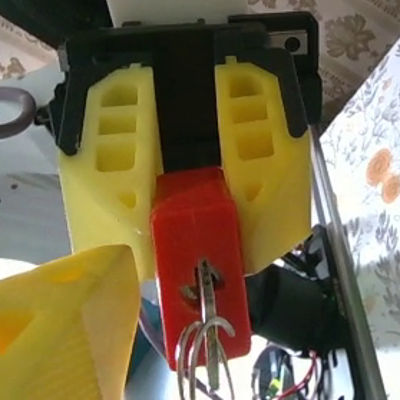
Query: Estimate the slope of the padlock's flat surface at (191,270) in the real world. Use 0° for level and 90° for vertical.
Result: 82 degrees.
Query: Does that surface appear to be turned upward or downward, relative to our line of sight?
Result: Down.
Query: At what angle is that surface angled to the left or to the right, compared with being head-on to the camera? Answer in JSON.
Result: {"direction": "none", "degrees": 0}
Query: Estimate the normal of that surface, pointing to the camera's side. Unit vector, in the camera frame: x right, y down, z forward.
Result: (0.02, 0.30, -0.96)
